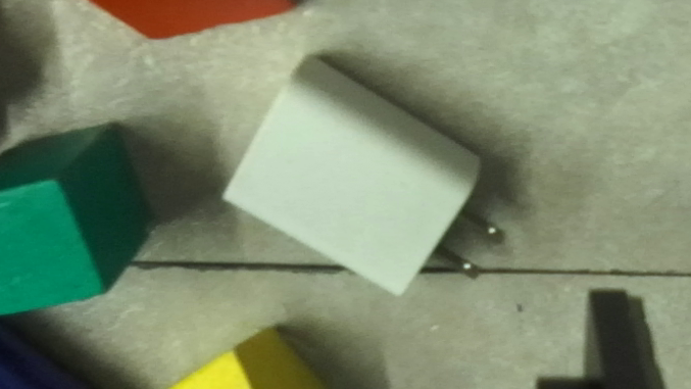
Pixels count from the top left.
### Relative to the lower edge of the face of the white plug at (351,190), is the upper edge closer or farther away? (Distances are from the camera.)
closer

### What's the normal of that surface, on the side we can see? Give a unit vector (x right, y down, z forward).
[-0.17, 0.37, -0.92]

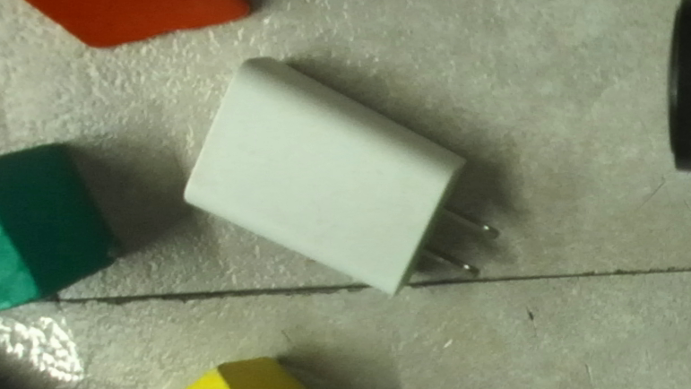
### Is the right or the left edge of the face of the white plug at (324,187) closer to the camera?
right

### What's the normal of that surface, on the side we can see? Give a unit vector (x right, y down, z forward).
[-0.26, 0.17, -0.95]

